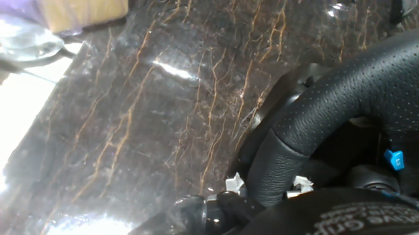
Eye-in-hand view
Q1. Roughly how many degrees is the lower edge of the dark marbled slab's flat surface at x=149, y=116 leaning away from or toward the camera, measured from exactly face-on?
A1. Toward the camera by 24 degrees.

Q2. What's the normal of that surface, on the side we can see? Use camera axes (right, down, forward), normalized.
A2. (0.21, -0.40, -0.89)

